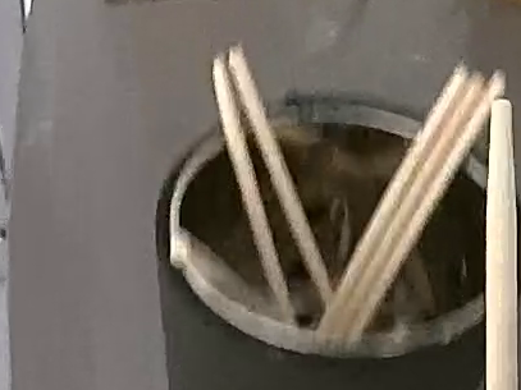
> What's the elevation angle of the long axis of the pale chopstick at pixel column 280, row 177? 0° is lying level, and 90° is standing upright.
60 degrees
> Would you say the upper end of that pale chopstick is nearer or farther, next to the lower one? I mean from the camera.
nearer
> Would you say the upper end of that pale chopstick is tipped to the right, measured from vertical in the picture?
no
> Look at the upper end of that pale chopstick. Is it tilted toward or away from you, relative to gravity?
away
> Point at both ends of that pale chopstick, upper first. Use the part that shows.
column 232, row 47 and column 332, row 307
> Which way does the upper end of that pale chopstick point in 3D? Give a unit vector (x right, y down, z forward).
x=-0.36, y=-0.86, z=-0.35
